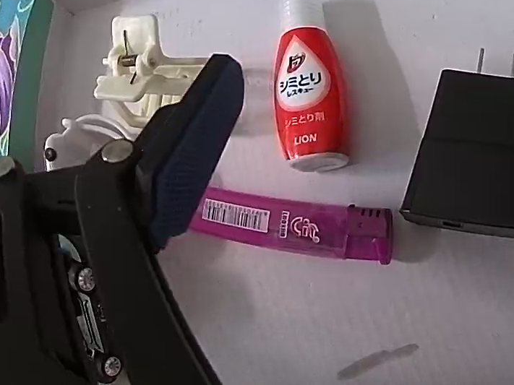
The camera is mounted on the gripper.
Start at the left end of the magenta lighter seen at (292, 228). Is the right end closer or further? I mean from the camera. Closer.
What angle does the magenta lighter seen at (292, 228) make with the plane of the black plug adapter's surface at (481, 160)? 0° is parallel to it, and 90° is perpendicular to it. 1°.
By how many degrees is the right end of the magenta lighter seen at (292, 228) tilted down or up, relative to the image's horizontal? 8° down.
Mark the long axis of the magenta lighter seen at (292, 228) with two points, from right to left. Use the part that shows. (393, 237) and (192, 208)
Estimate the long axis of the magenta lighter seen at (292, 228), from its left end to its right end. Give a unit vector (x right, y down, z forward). x=0.91, y=0.12, z=-0.40
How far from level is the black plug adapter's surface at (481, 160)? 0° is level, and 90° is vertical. 4°.
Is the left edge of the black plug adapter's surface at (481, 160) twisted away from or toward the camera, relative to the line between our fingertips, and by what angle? 6° away from the camera.
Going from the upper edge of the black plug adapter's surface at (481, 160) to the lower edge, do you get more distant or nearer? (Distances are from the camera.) Nearer.
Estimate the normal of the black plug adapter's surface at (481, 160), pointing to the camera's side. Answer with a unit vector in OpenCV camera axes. x=-0.35, y=-0.19, z=-0.92
